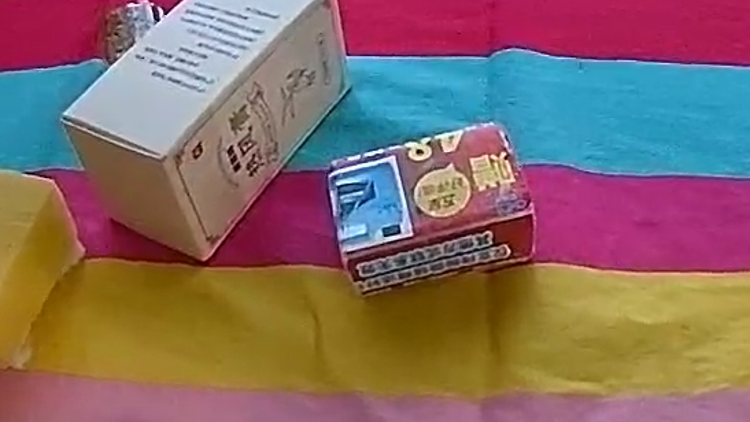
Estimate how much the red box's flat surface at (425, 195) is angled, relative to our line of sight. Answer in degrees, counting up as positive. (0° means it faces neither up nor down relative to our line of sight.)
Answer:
39
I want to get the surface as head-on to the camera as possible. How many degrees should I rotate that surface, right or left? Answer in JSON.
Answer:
{"turn": "right", "degrees": 11}
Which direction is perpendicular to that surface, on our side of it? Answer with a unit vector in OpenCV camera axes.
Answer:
(-0.20, -0.61, -0.76)
